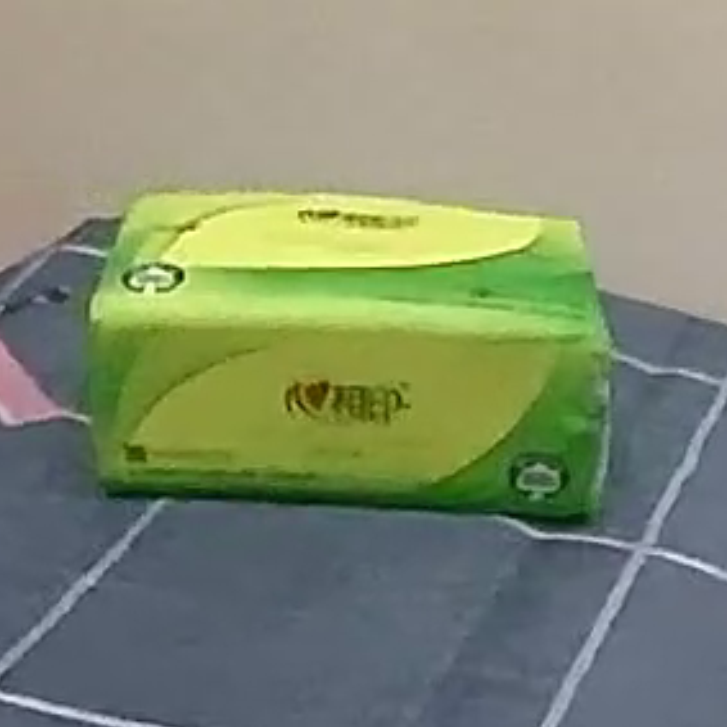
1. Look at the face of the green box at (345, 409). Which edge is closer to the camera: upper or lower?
Upper
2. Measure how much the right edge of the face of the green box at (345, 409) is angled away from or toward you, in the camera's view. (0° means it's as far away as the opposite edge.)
2 degrees toward
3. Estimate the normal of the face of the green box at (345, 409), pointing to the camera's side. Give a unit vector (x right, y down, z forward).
x=-0.02, y=0.38, z=-0.92
